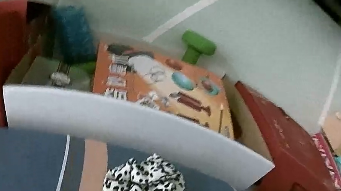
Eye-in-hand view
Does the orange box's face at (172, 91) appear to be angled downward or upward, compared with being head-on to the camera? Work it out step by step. Normal (right, down, forward): (0.39, -0.61, -0.69)
Result: Up.
